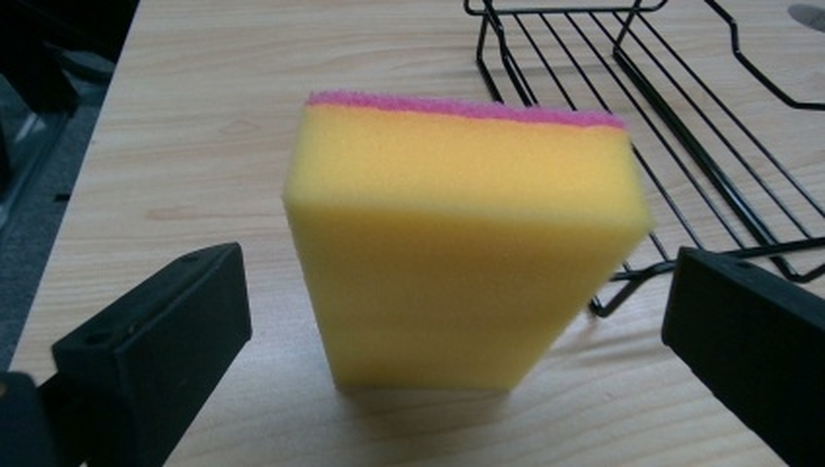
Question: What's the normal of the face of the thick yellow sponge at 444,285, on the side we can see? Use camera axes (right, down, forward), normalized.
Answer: (-0.01, 0.80, -0.60)

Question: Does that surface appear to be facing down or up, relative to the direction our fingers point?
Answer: Down

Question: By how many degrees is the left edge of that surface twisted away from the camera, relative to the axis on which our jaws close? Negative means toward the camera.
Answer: 1

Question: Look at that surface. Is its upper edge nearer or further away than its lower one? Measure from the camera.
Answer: Nearer

